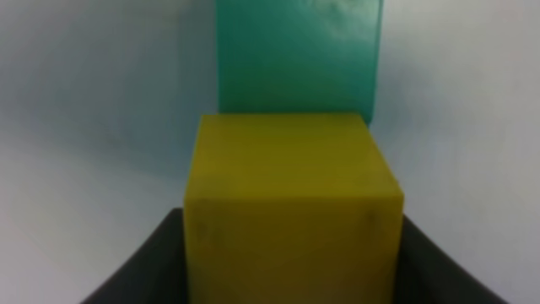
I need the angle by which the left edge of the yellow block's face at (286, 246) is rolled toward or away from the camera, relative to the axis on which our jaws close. toward the camera by 4 degrees
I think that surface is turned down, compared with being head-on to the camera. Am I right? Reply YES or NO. YES
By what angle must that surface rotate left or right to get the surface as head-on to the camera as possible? turn it left by 6 degrees
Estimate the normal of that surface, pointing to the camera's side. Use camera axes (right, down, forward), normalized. (0.06, 0.39, -0.92)
